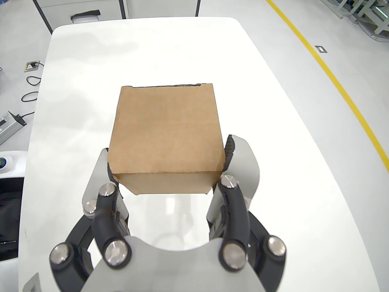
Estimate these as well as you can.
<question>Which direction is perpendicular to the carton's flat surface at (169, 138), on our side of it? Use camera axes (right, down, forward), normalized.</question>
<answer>(0.06, -0.45, -0.89)</answer>
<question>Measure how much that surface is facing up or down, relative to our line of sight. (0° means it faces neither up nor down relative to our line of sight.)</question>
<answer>Up by 29°</answer>
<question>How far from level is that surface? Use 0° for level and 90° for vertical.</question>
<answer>6°</answer>
